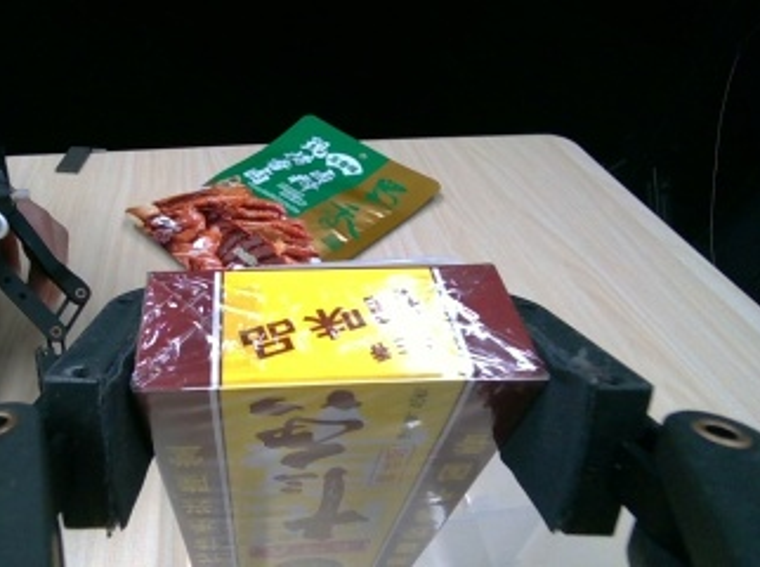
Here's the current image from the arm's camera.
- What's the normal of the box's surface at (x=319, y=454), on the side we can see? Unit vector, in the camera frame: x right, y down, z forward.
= x=0.20, y=0.69, z=-0.70
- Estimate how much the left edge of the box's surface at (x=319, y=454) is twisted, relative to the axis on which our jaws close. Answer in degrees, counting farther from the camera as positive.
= -3
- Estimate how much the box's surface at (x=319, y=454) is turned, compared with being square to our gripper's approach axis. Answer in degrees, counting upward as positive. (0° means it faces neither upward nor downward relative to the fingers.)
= -26
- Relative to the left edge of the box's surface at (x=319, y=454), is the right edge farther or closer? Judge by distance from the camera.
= Farther
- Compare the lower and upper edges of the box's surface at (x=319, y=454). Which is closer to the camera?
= Upper
